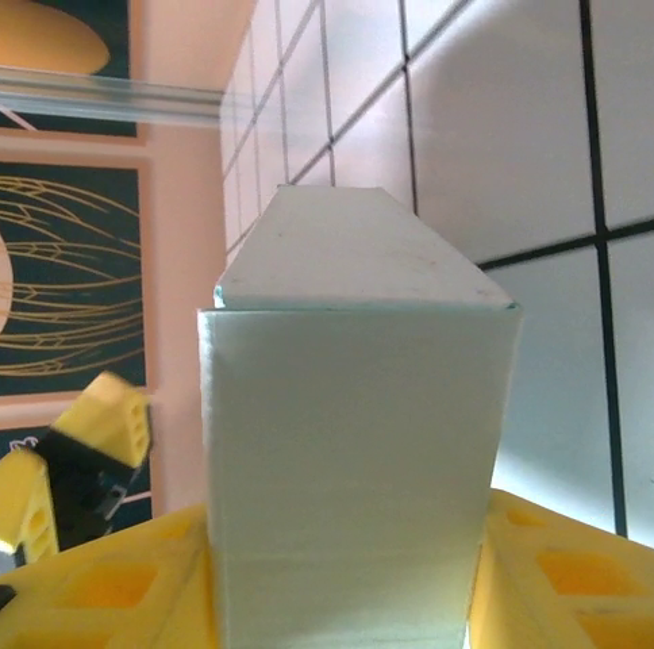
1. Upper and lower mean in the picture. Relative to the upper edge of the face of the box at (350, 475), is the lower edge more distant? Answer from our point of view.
yes
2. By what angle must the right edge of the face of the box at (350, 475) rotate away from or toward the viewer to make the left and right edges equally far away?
turn it 7 degrees toward the viewer
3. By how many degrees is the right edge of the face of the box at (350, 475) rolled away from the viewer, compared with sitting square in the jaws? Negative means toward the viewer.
4
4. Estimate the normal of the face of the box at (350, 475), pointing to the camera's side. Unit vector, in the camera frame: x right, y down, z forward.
x=0.06, y=0.35, z=-0.93
